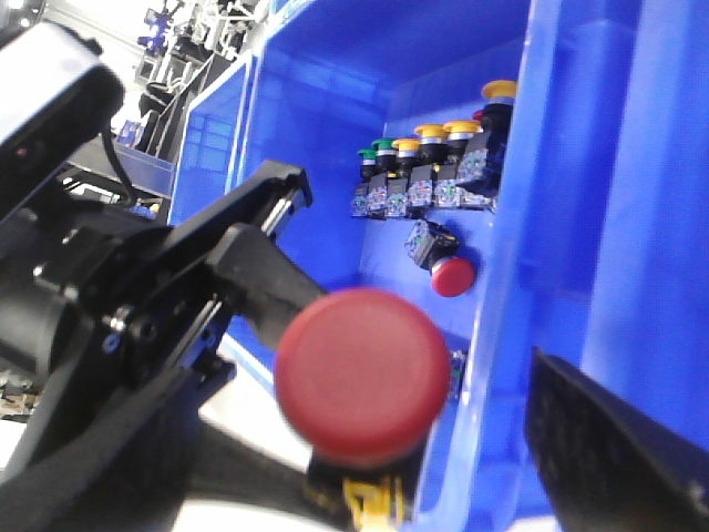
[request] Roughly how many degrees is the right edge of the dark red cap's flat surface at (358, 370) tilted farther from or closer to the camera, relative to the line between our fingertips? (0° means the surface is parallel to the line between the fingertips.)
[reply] Closer by 7 degrees
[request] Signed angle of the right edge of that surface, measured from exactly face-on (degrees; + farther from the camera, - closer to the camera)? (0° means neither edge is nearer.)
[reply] -8
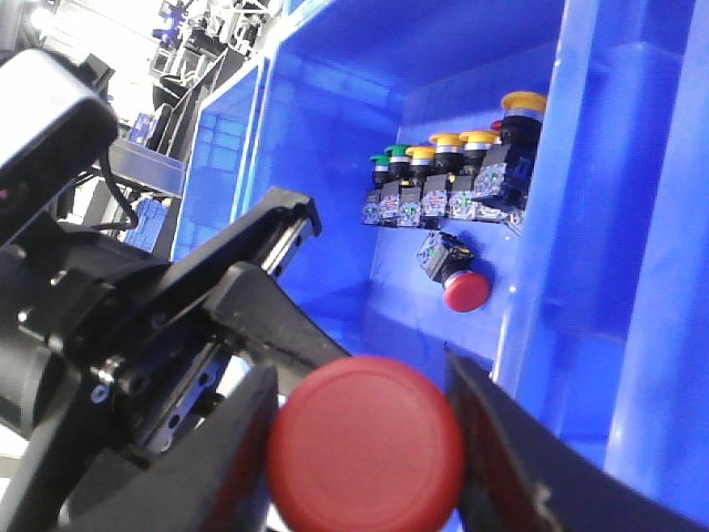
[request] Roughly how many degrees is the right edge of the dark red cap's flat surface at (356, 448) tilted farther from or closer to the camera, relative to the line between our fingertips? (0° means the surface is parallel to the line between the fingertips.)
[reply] 0 degrees
